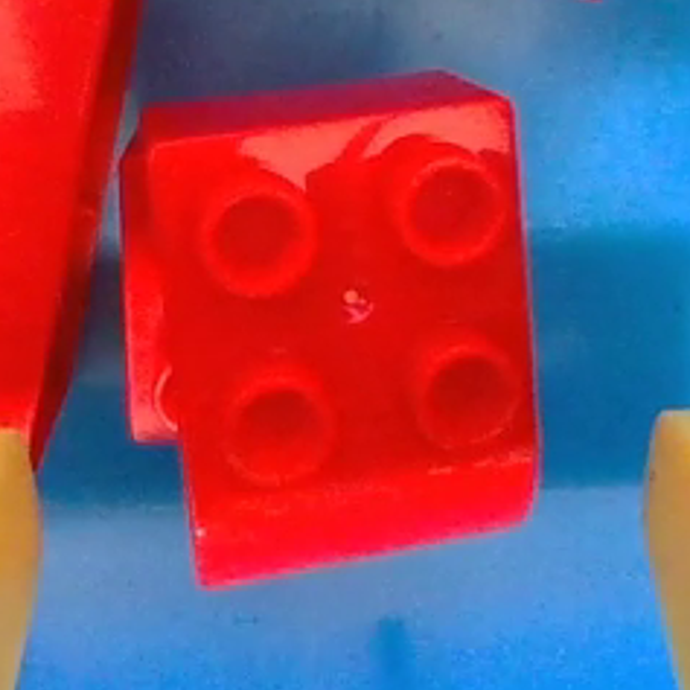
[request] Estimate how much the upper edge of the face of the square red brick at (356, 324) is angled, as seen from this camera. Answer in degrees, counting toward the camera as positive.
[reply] 18
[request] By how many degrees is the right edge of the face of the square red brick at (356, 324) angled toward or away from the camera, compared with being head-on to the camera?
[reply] away by 5 deg
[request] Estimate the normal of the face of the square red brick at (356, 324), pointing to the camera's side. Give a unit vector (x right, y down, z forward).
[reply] x=0.08, y=0.33, z=-0.94
